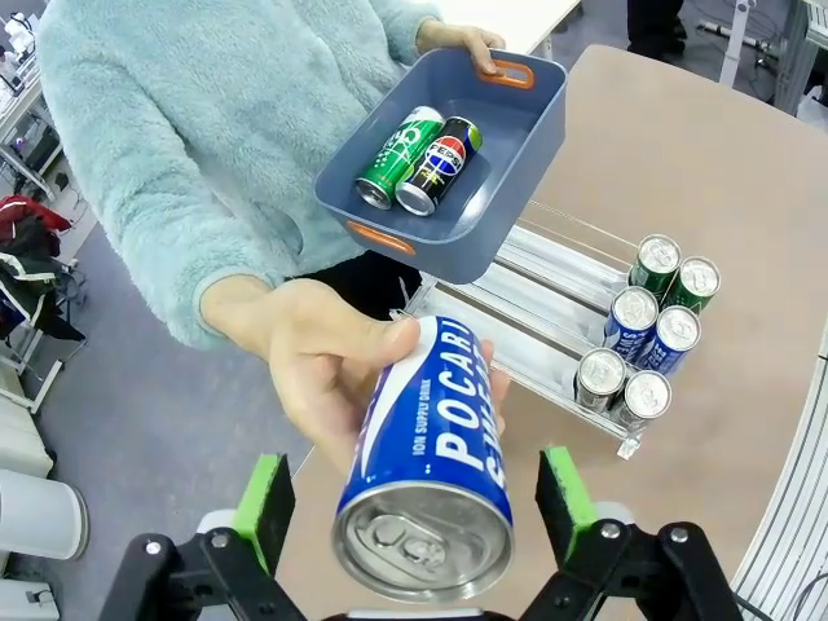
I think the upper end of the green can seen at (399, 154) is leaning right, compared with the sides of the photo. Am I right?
yes
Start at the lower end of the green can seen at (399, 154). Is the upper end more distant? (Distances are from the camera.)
yes
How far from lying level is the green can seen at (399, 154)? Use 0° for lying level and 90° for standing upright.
3°
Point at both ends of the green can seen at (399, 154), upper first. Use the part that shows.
(434, 109) and (365, 201)
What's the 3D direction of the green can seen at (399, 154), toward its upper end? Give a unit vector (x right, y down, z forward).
[0.53, -0.83, 0.17]
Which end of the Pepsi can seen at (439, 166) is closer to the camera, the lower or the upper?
lower
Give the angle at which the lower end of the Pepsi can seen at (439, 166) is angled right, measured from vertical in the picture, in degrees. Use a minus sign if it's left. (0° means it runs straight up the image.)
-38
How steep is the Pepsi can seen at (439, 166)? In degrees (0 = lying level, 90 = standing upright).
2°
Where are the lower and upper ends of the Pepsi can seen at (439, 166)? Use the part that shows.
(406, 209) and (472, 124)
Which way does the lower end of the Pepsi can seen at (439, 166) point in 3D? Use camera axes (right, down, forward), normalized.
[-0.56, 0.81, -0.18]
